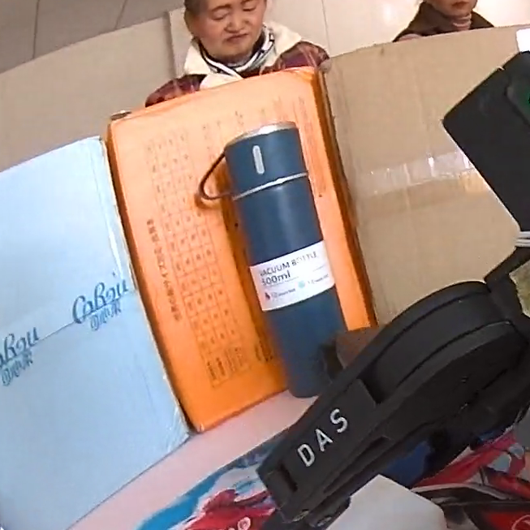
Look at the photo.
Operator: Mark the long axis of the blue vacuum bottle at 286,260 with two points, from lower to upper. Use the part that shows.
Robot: 323,391 and 258,128
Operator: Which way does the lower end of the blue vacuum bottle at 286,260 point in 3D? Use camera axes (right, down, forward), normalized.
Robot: (0.29, 0.95, 0.05)
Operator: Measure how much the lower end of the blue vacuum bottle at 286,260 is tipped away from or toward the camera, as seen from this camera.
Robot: Away by 3 degrees
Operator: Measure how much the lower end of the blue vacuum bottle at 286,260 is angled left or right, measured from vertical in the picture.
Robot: Right by 14 degrees
